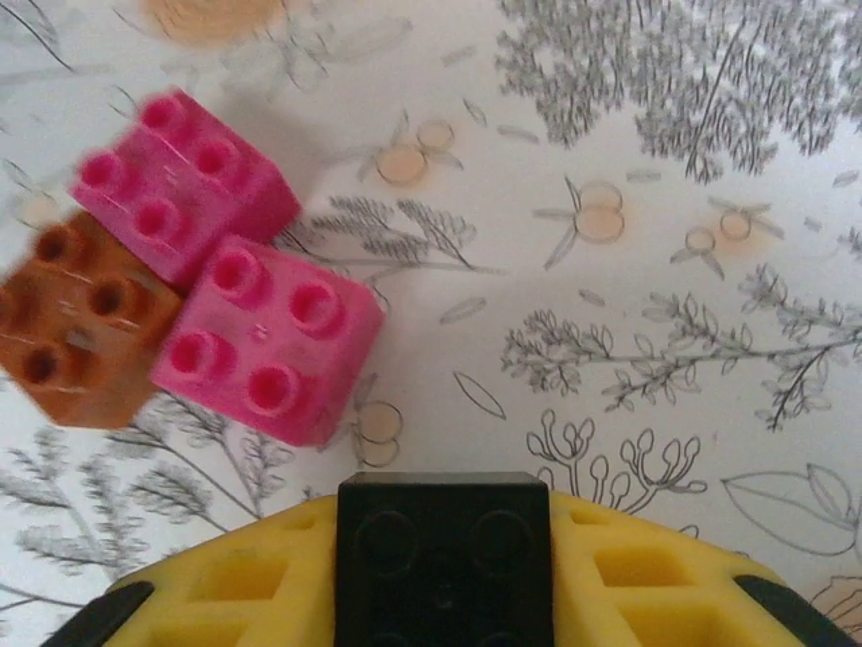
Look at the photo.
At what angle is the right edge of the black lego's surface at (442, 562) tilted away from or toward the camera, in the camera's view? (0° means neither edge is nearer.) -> 0°
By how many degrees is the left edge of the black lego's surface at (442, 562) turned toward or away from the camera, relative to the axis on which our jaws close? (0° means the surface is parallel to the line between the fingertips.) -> Away by 1°
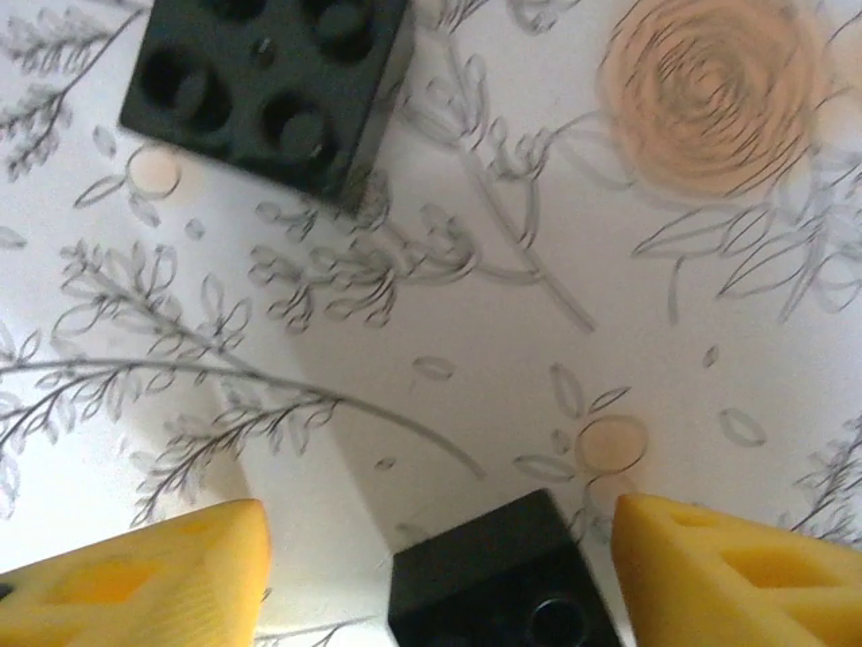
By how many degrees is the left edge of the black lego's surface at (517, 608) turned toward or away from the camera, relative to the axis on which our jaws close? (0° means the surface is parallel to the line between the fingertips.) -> Toward by 1°
